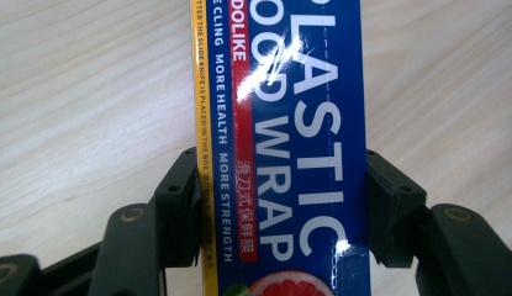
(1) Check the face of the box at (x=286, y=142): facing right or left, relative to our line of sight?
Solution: right
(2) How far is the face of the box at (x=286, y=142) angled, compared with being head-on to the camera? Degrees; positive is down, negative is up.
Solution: -4
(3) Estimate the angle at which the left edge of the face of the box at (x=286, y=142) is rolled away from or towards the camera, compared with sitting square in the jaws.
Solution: 3° towards the camera
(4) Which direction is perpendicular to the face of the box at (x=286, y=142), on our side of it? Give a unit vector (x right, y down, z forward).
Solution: [0.08, -0.05, -1.00]
